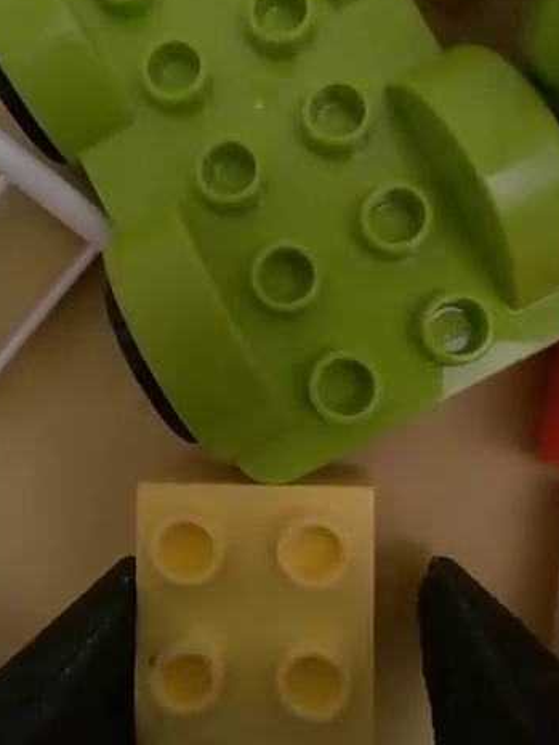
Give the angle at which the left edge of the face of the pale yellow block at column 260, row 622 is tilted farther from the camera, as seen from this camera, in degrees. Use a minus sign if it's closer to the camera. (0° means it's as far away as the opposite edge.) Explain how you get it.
Normal (right, down, forward): (0.00, -0.09, -1.00)
Result: 2

